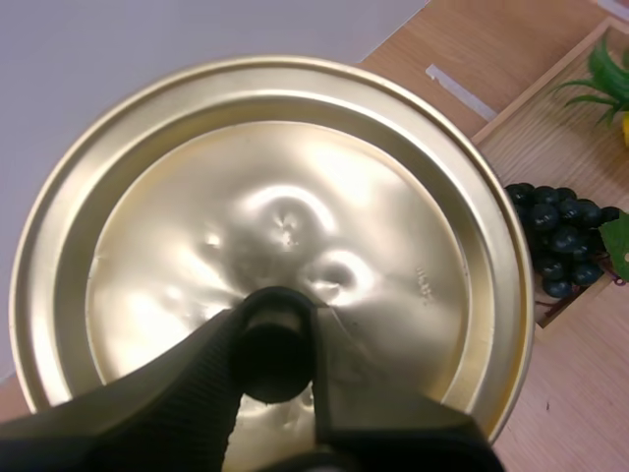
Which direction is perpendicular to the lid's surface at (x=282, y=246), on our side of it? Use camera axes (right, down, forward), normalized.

(0.03, -0.07, -1.00)

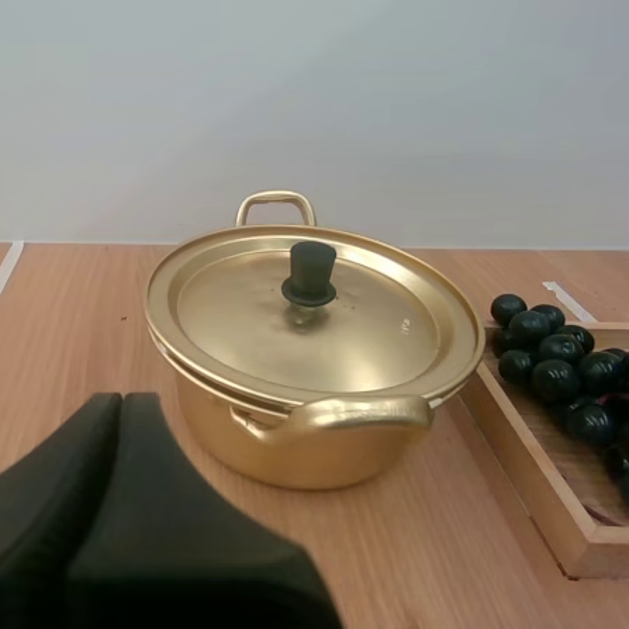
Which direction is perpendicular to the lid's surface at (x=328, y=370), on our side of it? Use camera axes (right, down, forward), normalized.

(0.12, -0.83, -0.54)

